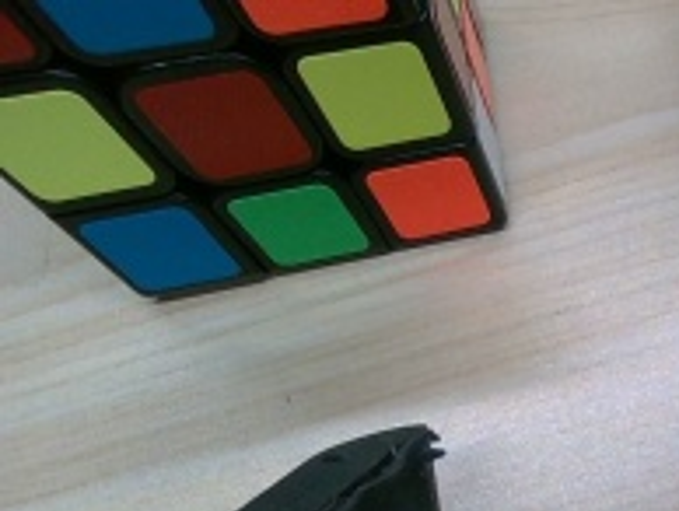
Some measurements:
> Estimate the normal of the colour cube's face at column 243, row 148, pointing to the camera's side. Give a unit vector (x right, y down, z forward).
[-0.05, 0.72, -0.69]
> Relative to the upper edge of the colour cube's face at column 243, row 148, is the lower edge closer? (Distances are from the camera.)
No
